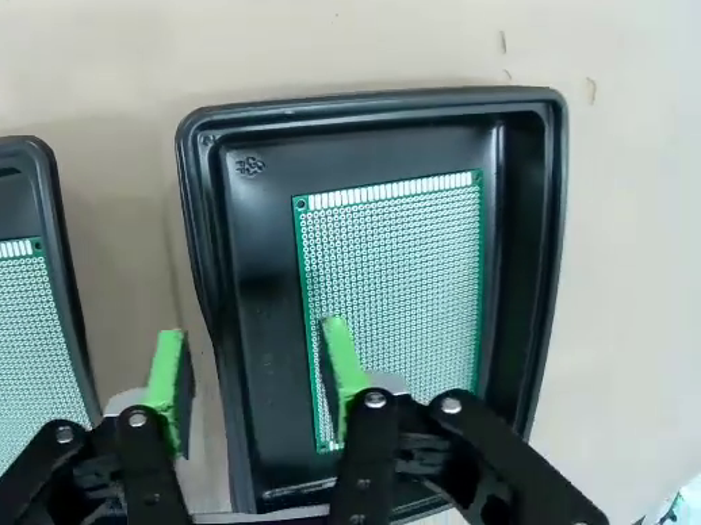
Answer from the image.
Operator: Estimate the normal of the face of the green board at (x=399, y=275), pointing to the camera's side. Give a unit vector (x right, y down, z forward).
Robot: [0.31, 0.33, -0.89]
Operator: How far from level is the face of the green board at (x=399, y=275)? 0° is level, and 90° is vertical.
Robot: 1 deg.
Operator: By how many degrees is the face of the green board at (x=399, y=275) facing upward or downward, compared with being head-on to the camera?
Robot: 22 deg down.
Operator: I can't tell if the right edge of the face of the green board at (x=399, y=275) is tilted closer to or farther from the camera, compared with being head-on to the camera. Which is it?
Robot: Farther.
